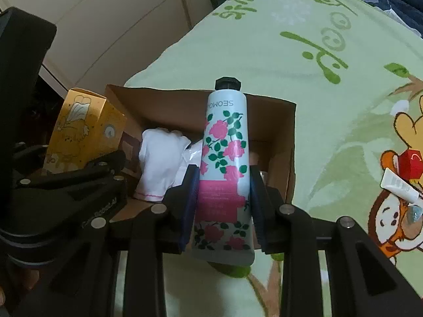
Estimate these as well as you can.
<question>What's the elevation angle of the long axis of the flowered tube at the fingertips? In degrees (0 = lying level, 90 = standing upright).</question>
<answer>6 degrees</answer>
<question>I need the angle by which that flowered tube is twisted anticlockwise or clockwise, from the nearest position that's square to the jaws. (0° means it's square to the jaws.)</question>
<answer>Clockwise by 3 degrees</answer>
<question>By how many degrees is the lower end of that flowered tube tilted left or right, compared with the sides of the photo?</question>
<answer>Left by 2 degrees</answer>
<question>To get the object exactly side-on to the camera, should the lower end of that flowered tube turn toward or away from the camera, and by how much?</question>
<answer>Turn it away from the camera by 7 degrees</answer>
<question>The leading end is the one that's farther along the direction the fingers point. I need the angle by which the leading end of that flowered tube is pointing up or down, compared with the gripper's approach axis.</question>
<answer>Up by 54 degrees</answer>
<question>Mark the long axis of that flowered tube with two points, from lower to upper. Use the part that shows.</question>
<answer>x=220, y=266 and x=227, y=77</answer>
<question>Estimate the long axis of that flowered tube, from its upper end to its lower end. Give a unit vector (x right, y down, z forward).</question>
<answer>[-0.05, 0.99, -0.16]</answer>
